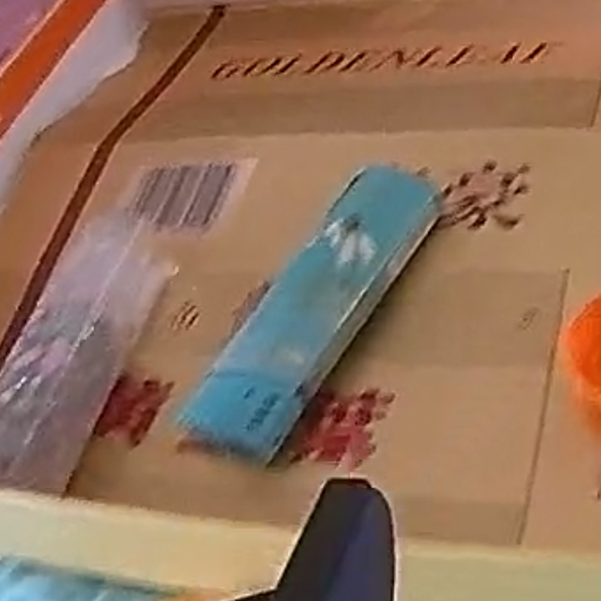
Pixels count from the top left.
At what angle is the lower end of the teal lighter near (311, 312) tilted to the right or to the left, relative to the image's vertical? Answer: 36° left
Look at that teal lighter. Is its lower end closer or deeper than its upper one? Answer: Closer
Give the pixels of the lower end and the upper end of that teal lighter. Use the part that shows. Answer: (207, 459) and (418, 168)
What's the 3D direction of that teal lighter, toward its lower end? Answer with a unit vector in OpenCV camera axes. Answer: x=-0.55, y=0.73, z=-0.40
